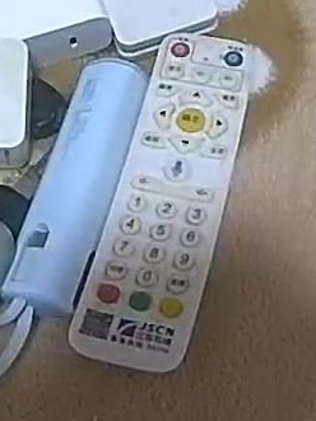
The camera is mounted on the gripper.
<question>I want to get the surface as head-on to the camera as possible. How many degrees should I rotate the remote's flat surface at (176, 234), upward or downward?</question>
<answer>turn it downward by 22 degrees</answer>
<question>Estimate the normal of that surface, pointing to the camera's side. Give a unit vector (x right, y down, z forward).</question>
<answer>x=0.03, y=-0.40, z=-0.92</answer>
